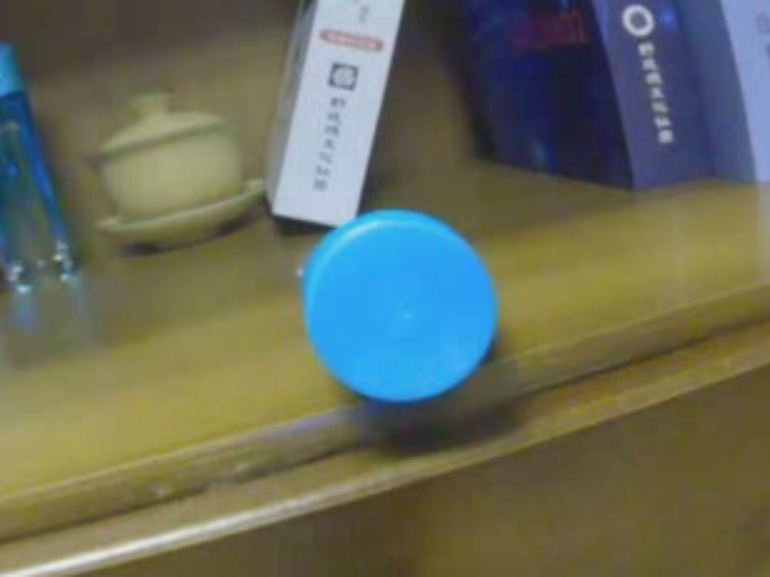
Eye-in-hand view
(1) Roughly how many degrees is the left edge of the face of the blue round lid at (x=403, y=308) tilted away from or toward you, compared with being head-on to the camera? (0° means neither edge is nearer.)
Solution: 8 deg toward me
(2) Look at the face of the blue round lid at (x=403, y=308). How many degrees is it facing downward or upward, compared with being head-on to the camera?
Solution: 2 deg downward
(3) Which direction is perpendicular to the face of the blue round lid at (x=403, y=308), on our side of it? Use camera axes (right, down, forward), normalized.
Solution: [0.12, 0.01, -0.99]
